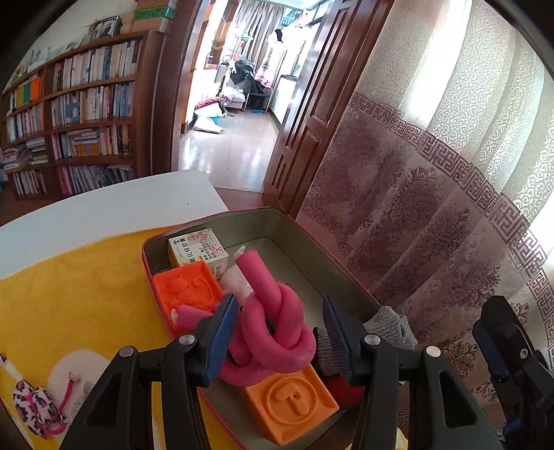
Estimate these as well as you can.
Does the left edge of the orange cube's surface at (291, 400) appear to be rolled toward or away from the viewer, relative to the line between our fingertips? Toward.
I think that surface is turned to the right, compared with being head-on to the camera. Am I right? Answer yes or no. Yes.
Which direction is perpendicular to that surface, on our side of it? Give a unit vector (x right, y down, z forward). (0.28, -0.73, -0.63)
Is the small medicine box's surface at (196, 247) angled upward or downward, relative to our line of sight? Up.
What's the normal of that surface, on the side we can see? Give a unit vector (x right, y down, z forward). (0.27, -0.75, -0.61)
